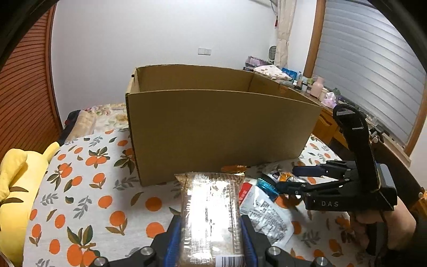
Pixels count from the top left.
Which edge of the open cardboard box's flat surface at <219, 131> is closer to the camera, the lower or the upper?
upper
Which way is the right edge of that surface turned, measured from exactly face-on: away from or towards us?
away
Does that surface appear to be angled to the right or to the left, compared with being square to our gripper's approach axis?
right
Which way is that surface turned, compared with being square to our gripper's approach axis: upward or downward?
down
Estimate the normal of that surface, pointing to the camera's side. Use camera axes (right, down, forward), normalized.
[0.38, 0.53, -0.76]
